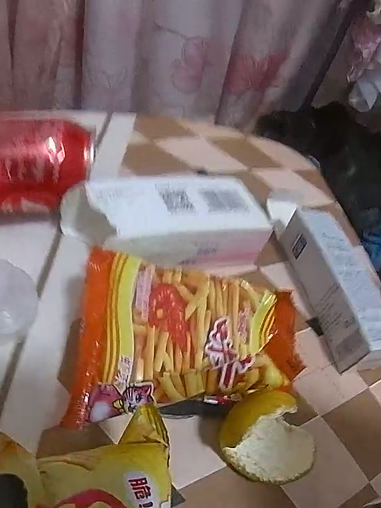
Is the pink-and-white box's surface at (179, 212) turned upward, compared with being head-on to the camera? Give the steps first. Normal (right, down, forward): [0.34, -0.54, -0.77]
Result: Yep.
